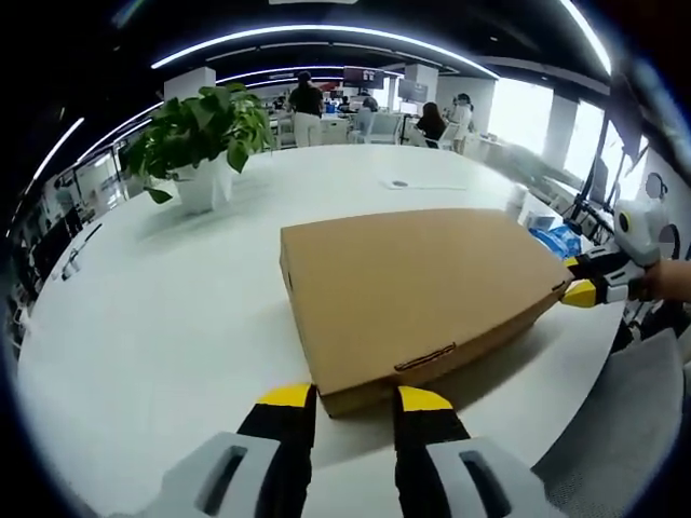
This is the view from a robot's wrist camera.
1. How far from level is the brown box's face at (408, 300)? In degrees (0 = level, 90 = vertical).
1 degree.
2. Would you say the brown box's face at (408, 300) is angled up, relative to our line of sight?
Yes.
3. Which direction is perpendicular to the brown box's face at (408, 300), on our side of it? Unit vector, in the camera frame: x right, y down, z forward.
x=0.02, y=-0.76, z=-0.65
